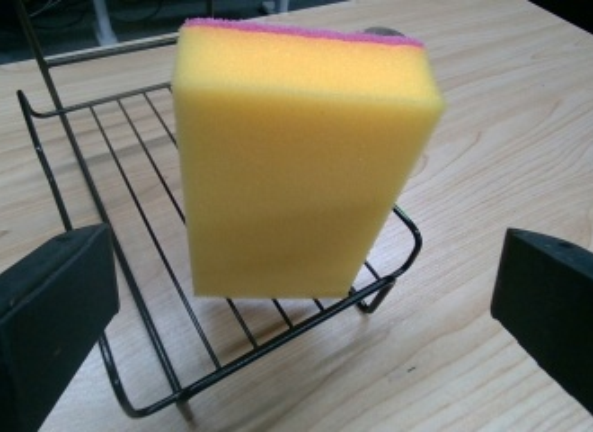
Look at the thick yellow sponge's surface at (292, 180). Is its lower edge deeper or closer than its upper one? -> deeper
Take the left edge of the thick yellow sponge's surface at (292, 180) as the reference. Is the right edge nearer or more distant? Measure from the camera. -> more distant
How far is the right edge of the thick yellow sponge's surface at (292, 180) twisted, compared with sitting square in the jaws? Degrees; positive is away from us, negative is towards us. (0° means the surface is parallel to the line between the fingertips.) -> 3
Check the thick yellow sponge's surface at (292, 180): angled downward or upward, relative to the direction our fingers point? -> downward
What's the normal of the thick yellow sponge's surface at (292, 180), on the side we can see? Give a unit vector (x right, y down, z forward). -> [0.10, 0.77, -0.63]
